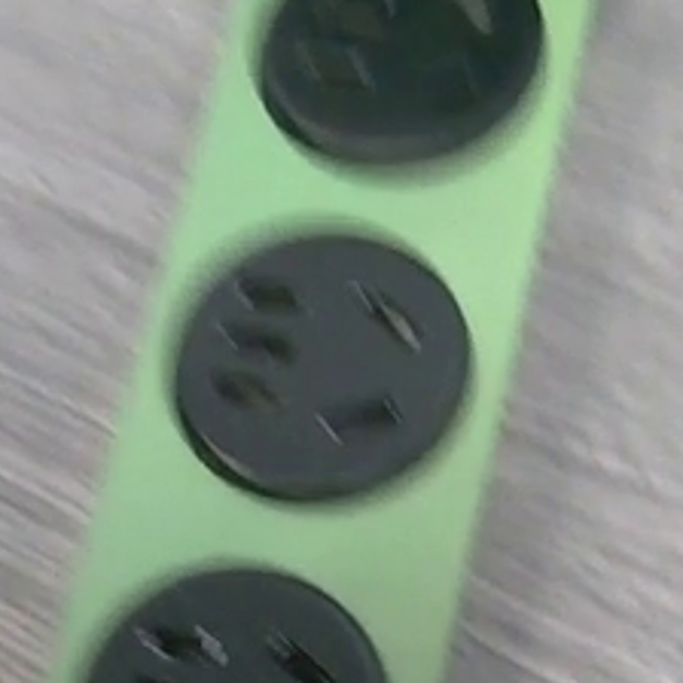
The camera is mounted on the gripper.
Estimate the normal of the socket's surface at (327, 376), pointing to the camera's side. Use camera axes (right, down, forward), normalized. (0.00, -0.48, -0.88)
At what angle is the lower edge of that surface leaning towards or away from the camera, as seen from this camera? Towards by 27°.
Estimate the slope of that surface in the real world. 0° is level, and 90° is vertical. 1°.
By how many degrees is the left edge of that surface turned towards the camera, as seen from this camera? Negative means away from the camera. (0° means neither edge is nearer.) -1
